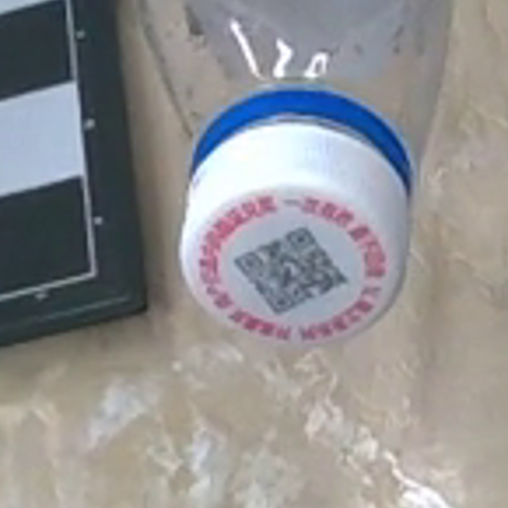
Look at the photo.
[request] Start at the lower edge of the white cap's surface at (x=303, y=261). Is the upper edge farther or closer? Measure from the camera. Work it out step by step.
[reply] Normal (right, down, forward): [-0.11, 0.62, -0.78]
Result: closer
